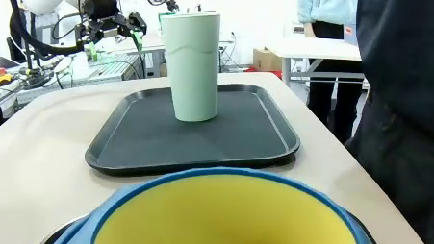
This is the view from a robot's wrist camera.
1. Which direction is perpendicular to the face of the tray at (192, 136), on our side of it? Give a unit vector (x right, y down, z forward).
(-0.05, -0.94, -0.34)
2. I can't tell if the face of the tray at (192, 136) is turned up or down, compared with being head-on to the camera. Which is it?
up
